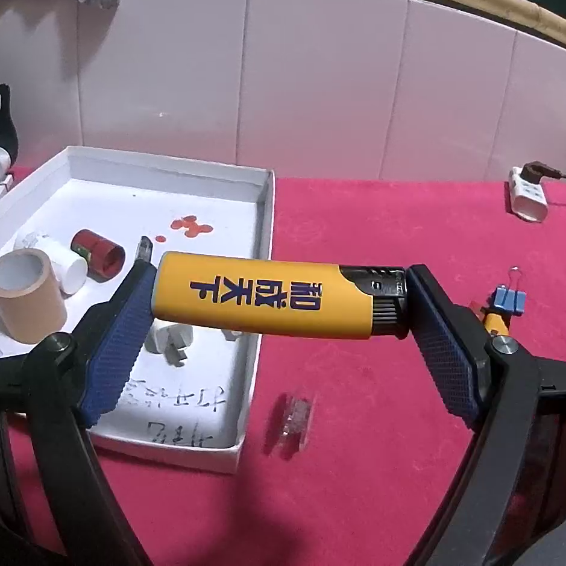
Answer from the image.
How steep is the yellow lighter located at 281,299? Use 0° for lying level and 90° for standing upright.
3 degrees
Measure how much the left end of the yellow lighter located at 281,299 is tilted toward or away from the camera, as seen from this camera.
away by 2 degrees
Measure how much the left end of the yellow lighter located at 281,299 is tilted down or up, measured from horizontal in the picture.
up by 5 degrees
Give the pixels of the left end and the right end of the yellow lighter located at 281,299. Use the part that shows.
154,283 and 408,306
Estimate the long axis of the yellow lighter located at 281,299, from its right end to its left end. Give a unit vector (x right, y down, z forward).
(-1.00, -0.09, 0.04)
